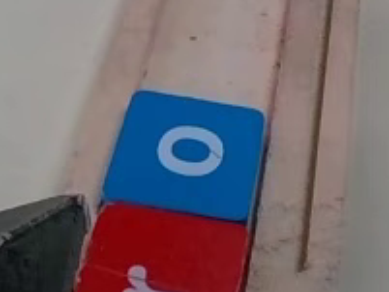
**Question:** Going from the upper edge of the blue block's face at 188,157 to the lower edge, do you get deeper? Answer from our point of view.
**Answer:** nope

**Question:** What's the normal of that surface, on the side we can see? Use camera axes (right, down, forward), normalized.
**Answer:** x=0.01, y=-0.60, z=-0.80

